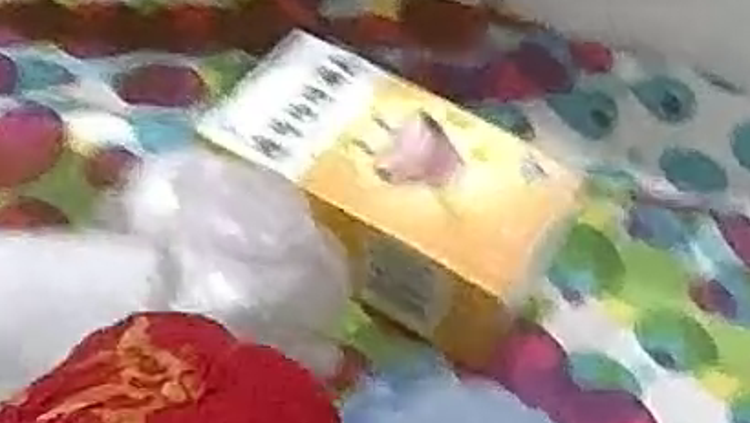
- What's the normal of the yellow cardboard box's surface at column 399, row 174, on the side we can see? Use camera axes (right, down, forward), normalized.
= x=0.13, y=-0.65, z=-0.75
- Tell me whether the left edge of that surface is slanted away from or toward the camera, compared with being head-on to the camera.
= Toward
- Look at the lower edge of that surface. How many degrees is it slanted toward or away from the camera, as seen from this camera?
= 43 degrees toward
